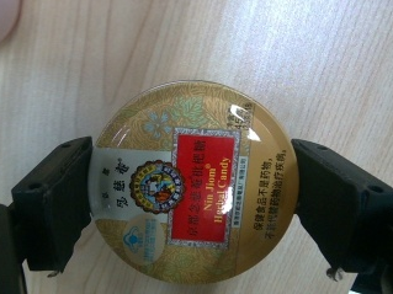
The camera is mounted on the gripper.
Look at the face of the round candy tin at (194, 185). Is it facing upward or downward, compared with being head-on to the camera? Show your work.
Normal (right, down, forward): (0.06, 0.18, -0.98)
Result: Down
